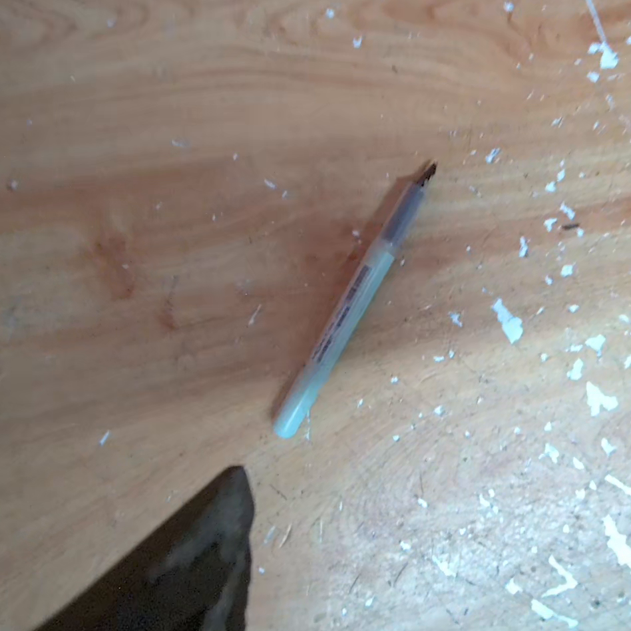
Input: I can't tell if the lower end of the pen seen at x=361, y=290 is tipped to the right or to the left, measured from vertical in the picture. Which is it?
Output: To the left
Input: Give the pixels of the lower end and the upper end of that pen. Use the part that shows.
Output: x=280, y=436 and x=432, y=162
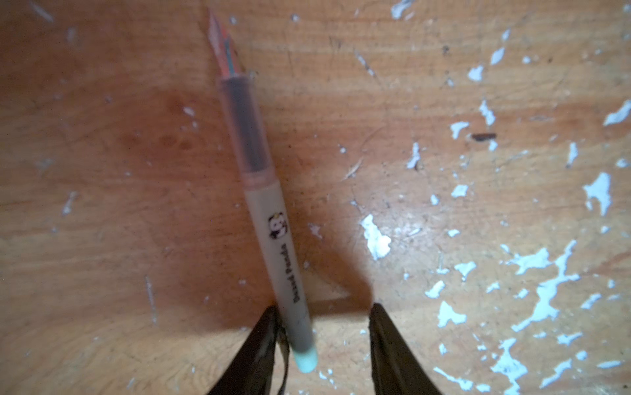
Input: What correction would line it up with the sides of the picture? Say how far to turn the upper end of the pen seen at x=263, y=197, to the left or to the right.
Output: Turn it 15 degrees to the right
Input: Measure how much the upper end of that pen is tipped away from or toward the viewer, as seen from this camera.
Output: 20 degrees toward the viewer
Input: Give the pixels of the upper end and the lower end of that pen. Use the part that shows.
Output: x=213, y=12 and x=311, y=371
